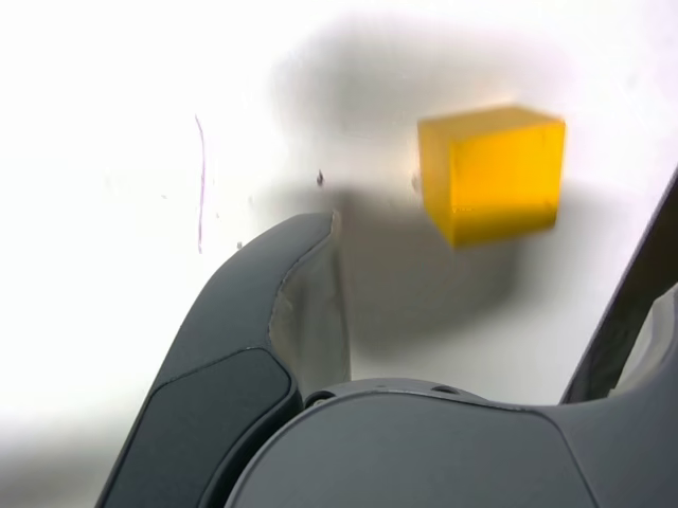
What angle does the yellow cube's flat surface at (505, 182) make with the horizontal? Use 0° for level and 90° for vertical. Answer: 2°
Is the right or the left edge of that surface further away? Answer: the right edge
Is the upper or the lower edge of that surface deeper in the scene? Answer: the lower edge
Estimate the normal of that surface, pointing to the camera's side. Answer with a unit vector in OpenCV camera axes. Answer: (0.10, 0.43, -0.90)
